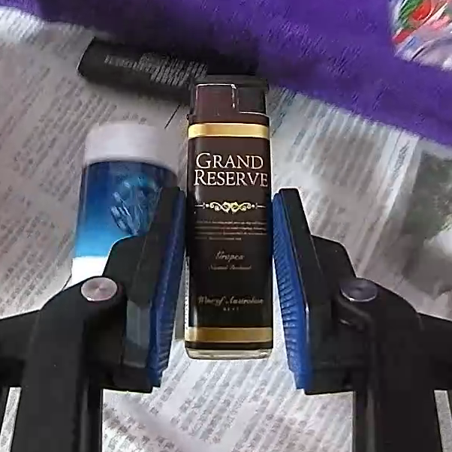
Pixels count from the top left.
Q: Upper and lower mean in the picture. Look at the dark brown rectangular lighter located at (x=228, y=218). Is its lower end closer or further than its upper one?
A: closer
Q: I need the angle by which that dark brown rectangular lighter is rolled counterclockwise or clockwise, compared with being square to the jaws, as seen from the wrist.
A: counterclockwise by 3°
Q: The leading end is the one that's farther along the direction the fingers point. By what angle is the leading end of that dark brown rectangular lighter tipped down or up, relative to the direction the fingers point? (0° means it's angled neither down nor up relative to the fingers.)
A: up by 47°
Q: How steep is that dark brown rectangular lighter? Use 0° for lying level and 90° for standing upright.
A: 1°
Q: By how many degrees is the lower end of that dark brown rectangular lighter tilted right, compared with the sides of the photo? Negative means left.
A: 2
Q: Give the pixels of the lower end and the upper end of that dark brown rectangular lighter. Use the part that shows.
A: (x=234, y=359) and (x=222, y=75)
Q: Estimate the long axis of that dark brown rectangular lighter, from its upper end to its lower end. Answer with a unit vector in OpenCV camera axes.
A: x=0.04, y=0.98, z=-0.18
